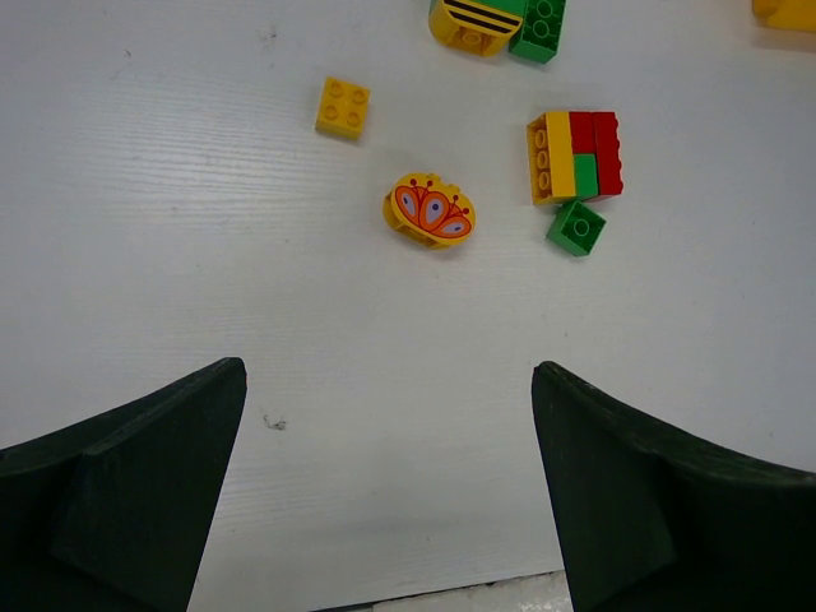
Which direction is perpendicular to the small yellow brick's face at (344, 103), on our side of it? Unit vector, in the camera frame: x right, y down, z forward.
x=0.26, y=0.05, z=-0.96

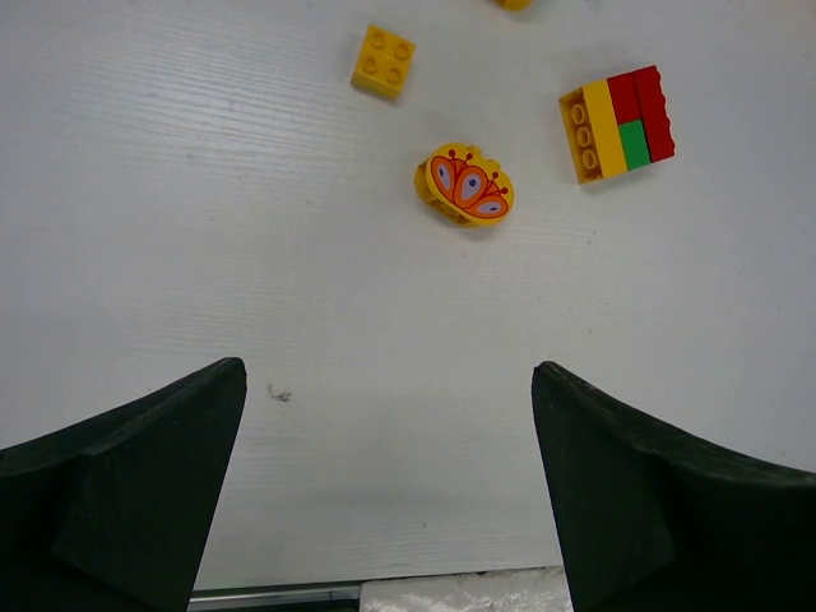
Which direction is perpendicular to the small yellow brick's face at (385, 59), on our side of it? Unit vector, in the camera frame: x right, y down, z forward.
x=0.26, y=0.16, z=-0.95

